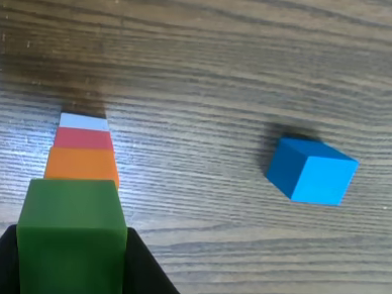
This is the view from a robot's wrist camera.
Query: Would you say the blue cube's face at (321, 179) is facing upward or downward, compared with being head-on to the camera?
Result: Down.
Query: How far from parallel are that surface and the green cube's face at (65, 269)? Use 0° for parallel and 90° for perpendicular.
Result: 8 deg.
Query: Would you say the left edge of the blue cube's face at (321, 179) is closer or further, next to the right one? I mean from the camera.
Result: Closer.
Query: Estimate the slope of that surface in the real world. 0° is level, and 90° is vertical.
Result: 3 deg.
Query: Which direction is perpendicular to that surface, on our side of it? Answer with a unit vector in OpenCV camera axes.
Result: (0.27, 0.34, -0.90)
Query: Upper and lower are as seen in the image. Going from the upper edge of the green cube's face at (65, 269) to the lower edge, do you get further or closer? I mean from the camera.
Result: Further.
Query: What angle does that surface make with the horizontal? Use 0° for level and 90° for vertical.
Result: 9 deg.
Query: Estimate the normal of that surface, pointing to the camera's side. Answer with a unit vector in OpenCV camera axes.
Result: (0.36, 0.23, -0.90)
